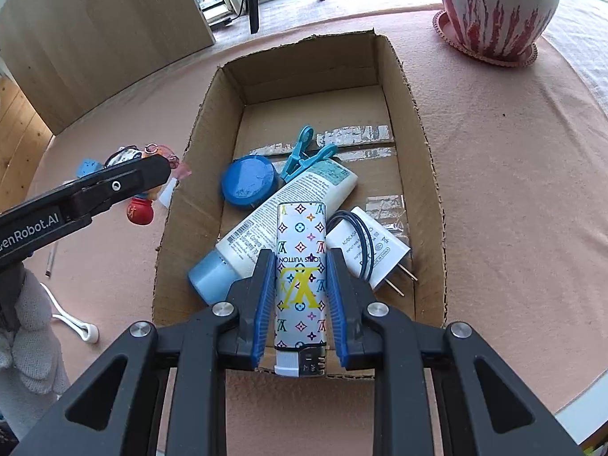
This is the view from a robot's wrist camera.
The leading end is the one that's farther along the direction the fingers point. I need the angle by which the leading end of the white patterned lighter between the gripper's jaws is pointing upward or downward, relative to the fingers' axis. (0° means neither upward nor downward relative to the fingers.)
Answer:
47° up.
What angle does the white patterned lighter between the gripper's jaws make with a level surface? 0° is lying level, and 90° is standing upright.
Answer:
1°.
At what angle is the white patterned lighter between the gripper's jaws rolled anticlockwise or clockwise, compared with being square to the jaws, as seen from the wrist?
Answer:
1° clockwise.
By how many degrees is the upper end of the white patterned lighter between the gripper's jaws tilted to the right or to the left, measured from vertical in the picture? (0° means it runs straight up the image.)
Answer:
0°.
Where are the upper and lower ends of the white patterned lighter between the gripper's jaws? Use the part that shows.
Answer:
x=302, y=202 and x=301, y=376
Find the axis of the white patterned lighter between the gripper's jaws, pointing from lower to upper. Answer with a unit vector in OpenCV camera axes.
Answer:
[0.00, -0.94, 0.34]
